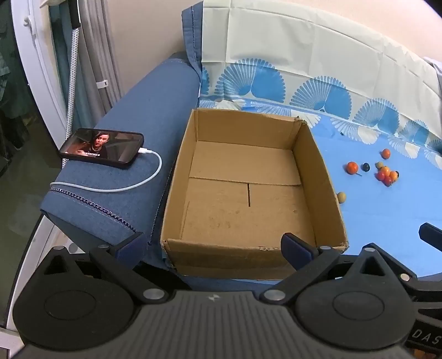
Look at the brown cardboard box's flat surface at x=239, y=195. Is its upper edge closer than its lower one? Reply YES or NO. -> NO
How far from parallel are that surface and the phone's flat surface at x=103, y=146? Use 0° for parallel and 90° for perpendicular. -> 5 degrees
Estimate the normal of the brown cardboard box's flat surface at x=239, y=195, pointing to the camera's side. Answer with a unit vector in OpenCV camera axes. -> x=0.06, y=-0.65, z=-0.76
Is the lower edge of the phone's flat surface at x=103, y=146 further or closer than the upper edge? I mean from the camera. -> Closer
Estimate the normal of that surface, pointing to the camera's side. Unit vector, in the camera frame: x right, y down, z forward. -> x=0.14, y=-0.63, z=-0.77
